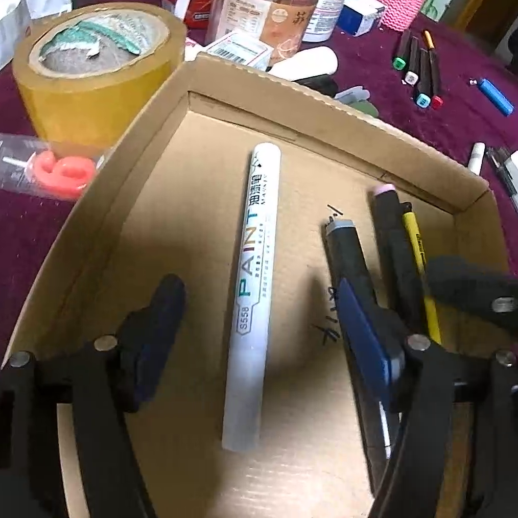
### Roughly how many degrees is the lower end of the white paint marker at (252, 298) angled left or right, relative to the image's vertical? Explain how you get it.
Ends: lower (238, 452); upper (266, 142)
Result: 5° left

